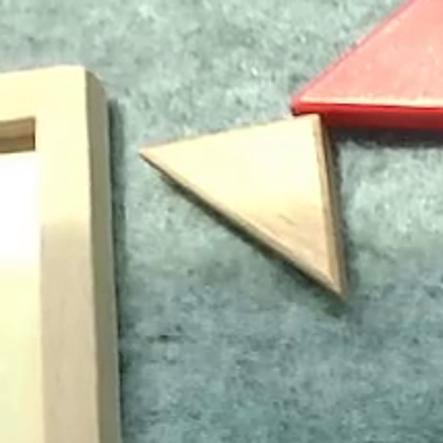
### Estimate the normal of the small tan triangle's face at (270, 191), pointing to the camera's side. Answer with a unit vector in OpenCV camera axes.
x=-0.37, y=-0.33, z=-0.86

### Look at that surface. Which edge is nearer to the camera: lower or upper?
lower

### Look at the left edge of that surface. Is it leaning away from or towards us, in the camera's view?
away

